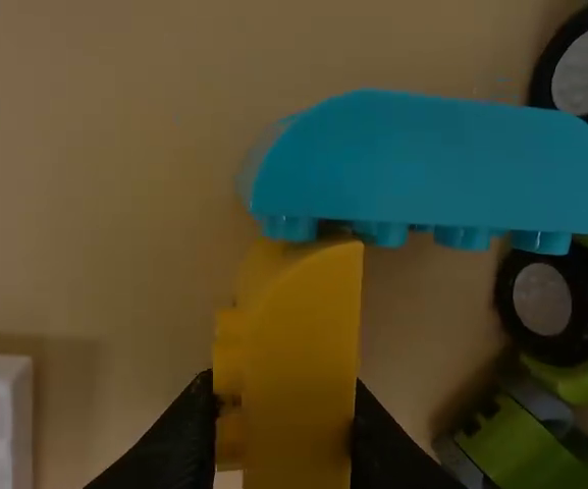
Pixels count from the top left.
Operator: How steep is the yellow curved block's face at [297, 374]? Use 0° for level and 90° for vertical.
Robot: 7°.
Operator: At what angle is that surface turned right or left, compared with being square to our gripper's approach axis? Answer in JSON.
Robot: {"direction": "right", "degrees": 3}
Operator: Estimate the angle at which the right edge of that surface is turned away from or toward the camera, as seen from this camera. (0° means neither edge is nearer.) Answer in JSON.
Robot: {"direction": "away", "degrees": 6}
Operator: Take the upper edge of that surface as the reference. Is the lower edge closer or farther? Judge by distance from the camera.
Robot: Farther.
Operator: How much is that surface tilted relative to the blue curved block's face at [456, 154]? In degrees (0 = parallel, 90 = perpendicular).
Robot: 4°.
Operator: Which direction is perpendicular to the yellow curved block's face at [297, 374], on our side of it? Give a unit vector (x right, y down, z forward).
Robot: [0.10, 0.15, -0.98]
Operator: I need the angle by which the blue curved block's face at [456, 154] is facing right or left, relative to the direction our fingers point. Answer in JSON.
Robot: {"direction": "right", "degrees": 6}
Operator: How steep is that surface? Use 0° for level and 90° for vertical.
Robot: 3°.
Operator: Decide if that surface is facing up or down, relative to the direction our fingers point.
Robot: Up.
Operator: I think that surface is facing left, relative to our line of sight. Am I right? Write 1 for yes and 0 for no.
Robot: 0
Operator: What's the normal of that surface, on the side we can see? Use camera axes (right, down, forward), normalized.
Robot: [0.16, 0.16, -0.97]
